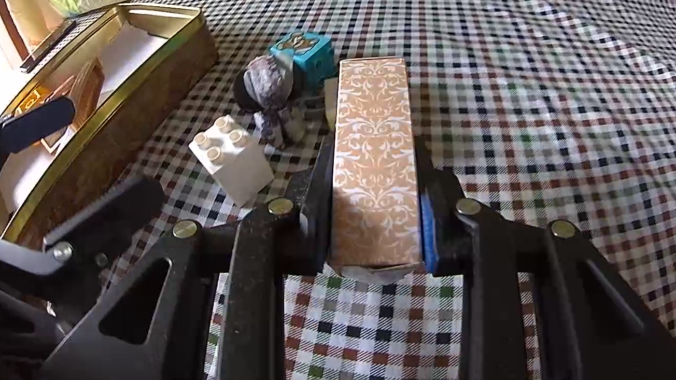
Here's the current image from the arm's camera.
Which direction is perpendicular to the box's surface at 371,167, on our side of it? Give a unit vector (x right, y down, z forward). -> x=-0.18, y=-0.36, z=-0.92
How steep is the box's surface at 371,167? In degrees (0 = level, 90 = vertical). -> 8°
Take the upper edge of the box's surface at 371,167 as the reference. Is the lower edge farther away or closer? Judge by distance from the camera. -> Closer
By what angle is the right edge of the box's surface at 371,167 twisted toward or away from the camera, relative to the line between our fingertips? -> Toward the camera by 6°
